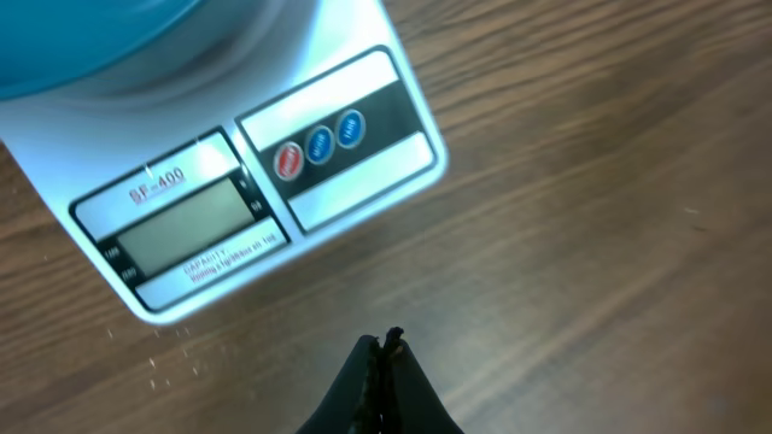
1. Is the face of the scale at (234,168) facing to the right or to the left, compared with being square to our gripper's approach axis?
right
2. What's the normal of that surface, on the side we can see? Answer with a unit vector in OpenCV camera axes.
x=0.18, y=0.23, z=-0.96
